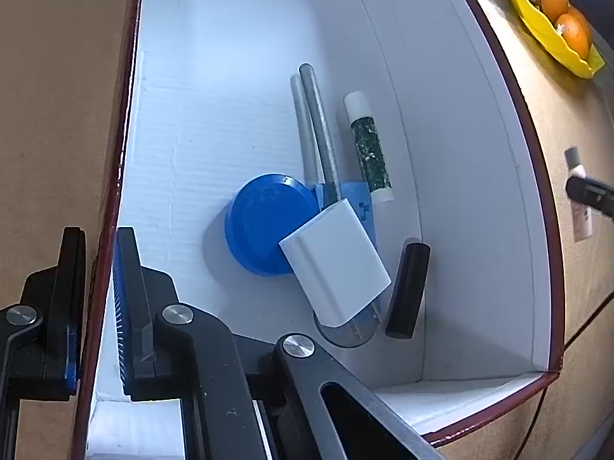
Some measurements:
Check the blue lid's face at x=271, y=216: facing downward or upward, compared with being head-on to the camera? Upward.
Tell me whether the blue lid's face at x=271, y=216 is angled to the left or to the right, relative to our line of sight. To the right.
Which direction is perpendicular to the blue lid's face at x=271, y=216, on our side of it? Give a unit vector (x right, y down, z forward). x=0.49, y=-0.23, z=-0.84
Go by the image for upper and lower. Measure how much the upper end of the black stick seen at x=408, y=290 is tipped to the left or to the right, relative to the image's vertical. To the right by 14 deg.
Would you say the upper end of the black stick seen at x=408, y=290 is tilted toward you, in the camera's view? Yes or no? No.
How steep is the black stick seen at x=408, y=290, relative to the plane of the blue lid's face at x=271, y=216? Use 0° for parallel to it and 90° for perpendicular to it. 1 deg.
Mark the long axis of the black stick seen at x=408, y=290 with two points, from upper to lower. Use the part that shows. x=419, y=242 and x=395, y=338
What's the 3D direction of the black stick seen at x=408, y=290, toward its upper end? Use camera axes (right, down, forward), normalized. x=0.28, y=-0.86, z=0.42
